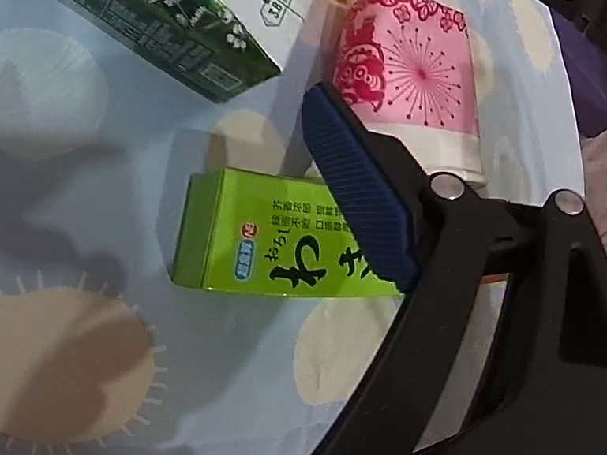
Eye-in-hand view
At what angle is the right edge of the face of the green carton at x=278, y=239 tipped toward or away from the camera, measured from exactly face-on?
Away from the camera by 28°
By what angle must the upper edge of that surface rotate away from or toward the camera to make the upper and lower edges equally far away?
Turn it toward the camera by 2°
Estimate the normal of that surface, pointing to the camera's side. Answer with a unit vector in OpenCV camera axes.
x=0.52, y=-0.06, z=-0.85
